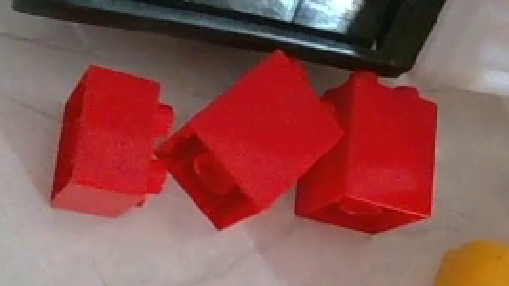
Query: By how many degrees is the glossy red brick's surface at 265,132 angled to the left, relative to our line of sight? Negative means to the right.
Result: -27
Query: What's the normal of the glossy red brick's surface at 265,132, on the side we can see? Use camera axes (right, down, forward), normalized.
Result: (0.42, -0.26, -0.87)
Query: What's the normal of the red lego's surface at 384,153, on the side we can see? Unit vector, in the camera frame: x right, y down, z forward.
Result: (0.42, -0.27, -0.87)
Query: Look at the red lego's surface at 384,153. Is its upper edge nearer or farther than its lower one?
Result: farther
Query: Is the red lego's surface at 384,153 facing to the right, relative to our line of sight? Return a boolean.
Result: true
